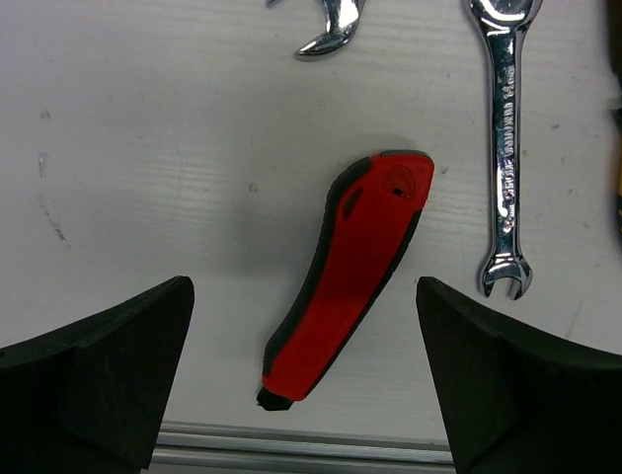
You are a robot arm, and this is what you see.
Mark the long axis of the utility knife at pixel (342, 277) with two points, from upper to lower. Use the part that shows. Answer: (412, 147) and (269, 412)
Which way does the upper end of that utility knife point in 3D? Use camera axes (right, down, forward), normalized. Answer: (0.40, -0.84, -0.37)
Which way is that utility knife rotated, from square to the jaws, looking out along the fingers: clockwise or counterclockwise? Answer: CW.
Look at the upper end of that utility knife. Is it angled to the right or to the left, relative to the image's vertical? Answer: Right.
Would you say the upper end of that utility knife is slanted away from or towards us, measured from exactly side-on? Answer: Towards.
